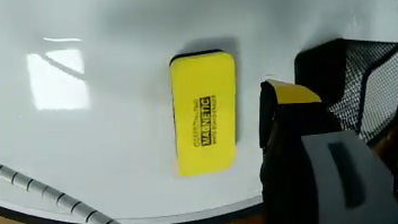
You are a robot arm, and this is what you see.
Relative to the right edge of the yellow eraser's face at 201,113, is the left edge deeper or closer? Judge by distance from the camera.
closer
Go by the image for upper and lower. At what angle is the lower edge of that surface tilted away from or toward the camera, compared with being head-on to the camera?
22° away from the camera
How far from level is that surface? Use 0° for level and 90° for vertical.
2°
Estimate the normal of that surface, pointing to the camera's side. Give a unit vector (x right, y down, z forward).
[0.18, 0.37, -0.91]
